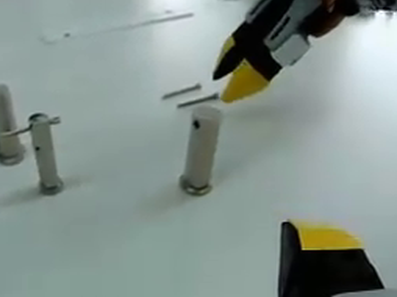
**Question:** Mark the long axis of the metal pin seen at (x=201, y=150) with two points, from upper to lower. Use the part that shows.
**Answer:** (x=209, y=106) and (x=192, y=194)

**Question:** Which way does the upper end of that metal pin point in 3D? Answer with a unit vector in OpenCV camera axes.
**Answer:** (0.13, -0.78, -0.61)

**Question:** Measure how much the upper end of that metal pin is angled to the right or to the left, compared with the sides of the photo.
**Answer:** 11 degrees to the right

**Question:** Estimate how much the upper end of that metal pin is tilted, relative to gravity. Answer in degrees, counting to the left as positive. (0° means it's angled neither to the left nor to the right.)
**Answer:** 0

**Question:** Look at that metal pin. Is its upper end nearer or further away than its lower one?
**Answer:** Nearer

